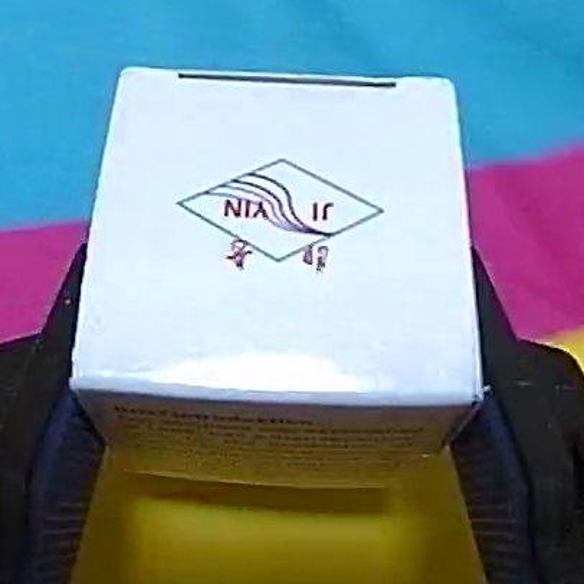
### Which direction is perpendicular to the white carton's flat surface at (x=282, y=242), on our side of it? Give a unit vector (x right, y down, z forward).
x=0.02, y=-0.32, z=-0.95

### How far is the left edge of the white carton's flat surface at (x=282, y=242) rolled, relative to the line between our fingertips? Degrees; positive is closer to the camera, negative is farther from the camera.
-1

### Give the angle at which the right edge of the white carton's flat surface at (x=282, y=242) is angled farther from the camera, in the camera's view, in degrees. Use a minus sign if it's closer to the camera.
1

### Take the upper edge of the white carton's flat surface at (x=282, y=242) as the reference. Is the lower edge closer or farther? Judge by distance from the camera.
Closer

